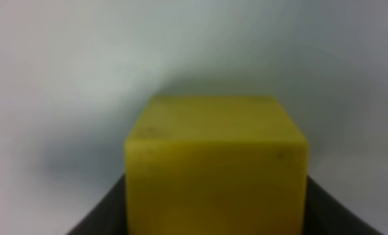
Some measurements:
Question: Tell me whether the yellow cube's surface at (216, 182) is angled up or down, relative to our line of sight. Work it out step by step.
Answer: Normal (right, down, forward): [-0.01, 0.32, -0.95]
Result: Down.

